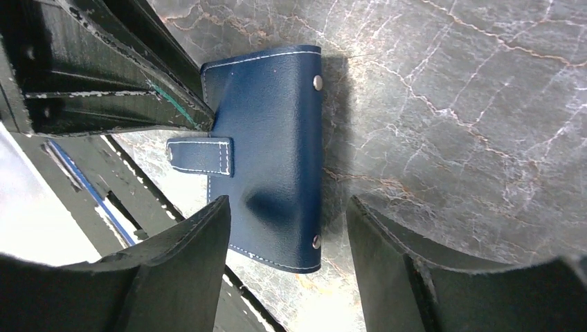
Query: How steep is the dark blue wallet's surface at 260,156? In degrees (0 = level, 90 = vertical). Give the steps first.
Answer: Normal (right, down, forward): (-0.59, 0.10, -0.80)
Up: (-0.49, 0.19, -0.85)
Result: 9°
